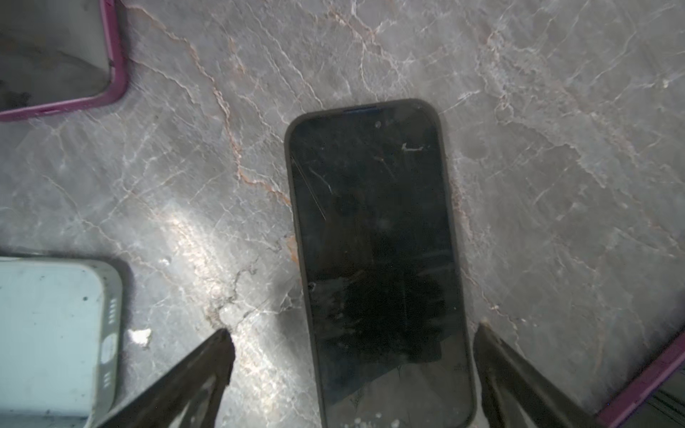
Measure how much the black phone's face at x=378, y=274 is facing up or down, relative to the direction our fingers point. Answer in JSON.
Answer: {"direction": "up", "degrees": 27}
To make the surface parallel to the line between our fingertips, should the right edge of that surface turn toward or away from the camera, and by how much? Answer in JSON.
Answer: {"turn": "toward", "degrees": 1}
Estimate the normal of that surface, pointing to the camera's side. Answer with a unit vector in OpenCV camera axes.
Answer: x=-0.01, y=0.02, z=-1.00
